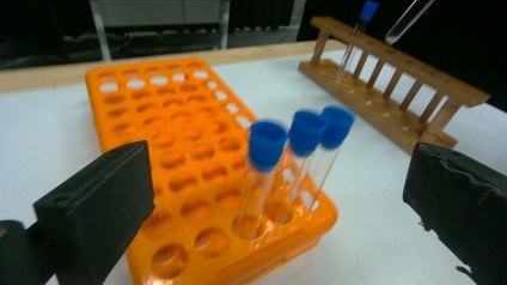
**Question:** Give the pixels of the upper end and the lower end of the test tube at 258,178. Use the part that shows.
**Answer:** 272,121 and 244,238

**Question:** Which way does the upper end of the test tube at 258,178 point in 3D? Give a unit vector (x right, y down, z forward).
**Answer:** x=0.14, y=-0.74, z=-0.66

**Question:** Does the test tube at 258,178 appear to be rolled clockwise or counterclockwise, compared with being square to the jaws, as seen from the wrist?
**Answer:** clockwise

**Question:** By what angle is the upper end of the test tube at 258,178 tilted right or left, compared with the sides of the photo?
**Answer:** right by 13°

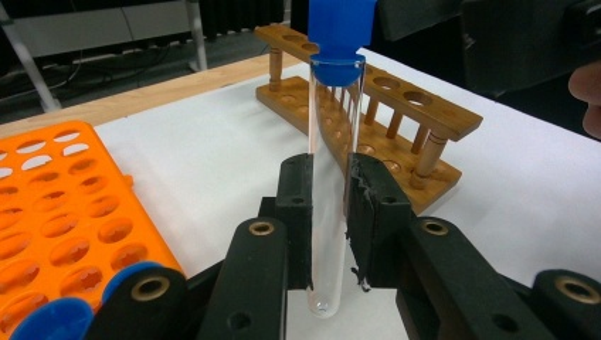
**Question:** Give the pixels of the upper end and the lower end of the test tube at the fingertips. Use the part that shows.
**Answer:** 336,55 and 326,318

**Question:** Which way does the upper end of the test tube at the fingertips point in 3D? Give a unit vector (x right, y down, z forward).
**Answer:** x=-0.02, y=-0.89, z=-0.46

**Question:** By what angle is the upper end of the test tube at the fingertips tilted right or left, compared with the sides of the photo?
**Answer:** right by 2°

